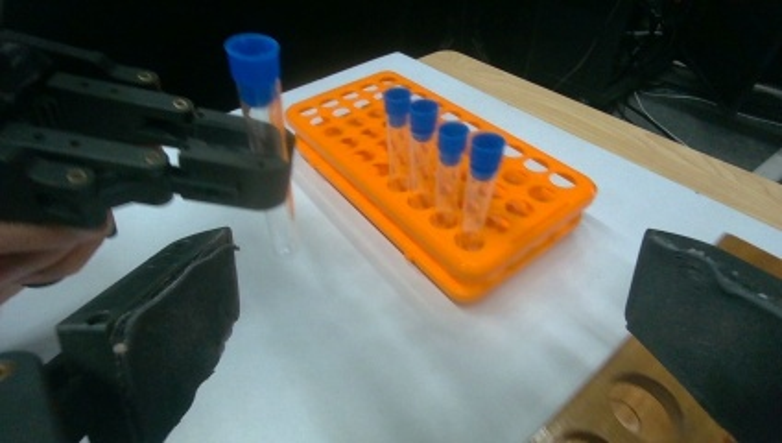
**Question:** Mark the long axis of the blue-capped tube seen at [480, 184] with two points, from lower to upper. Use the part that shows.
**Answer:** [470, 234] and [490, 133]

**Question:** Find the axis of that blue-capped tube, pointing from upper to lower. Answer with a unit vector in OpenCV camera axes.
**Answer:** [0.03, 0.65, 0.76]

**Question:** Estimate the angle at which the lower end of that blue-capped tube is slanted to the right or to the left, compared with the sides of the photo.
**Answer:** 11° left

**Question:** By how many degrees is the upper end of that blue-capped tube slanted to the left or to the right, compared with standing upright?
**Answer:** 2° right

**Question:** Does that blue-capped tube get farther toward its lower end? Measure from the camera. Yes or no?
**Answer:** yes

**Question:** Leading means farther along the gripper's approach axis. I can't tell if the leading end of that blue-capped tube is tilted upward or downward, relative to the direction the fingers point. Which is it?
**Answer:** down

